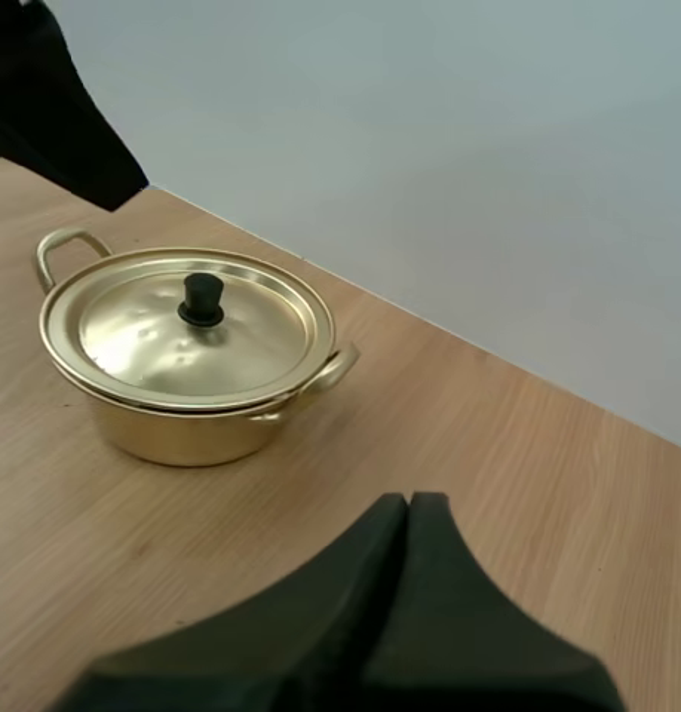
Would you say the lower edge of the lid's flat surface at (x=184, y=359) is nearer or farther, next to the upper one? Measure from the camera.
Nearer.
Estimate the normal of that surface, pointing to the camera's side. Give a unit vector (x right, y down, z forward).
x=0.13, y=-0.74, z=-0.65
